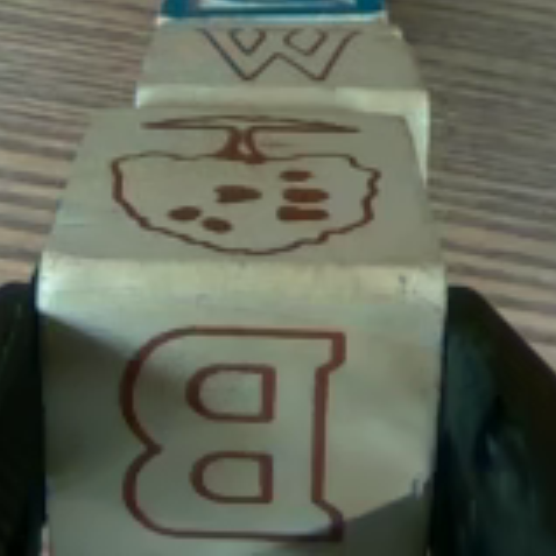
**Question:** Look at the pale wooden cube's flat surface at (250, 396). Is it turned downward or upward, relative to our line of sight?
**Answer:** Down

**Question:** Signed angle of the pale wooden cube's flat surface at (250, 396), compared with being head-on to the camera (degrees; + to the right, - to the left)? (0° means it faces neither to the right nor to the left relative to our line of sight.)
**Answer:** -1

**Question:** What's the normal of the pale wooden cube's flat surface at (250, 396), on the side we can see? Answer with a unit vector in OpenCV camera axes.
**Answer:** (0.00, 0.46, -0.89)

